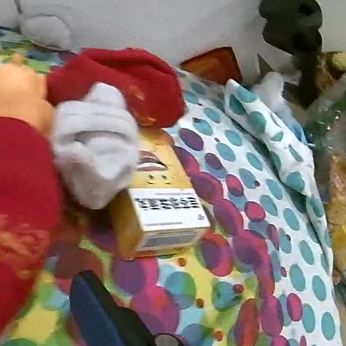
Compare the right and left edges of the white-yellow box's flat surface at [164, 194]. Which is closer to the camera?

left

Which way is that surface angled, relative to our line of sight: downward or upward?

up

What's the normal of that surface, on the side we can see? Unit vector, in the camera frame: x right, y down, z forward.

x=0.47, y=-0.66, z=-0.58

